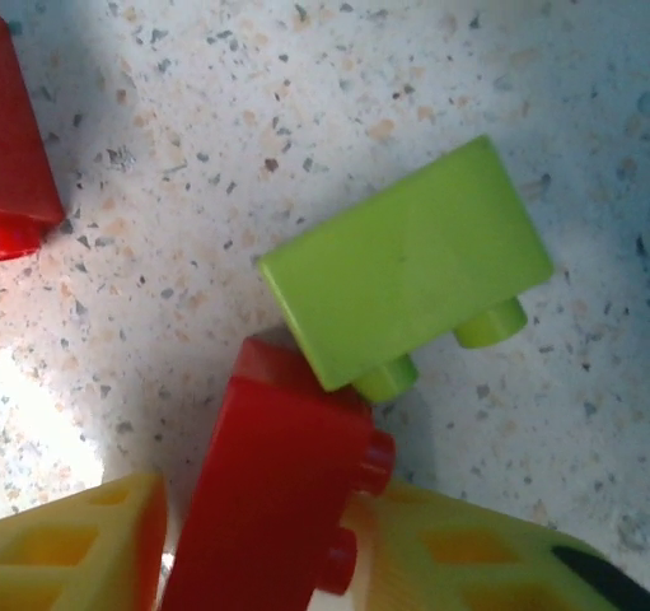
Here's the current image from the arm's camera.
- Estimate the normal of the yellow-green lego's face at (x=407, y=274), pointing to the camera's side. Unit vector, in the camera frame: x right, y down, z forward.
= x=0.09, y=0.09, z=-0.99
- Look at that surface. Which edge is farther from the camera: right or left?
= the right edge
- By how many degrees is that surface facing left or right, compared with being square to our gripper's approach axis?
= 4 deg left
